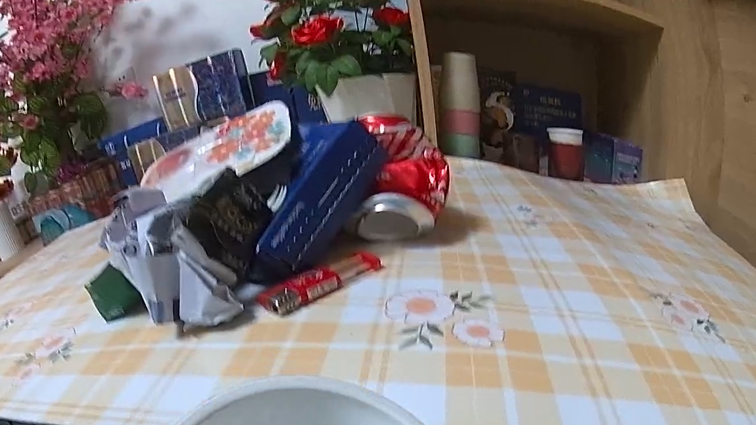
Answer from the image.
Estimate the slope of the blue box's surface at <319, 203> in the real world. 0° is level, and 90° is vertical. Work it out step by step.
Normal (right, down, forward): (0.61, 0.03, -0.79)
Up: (-0.07, -0.96, -0.27)
Result: 82°
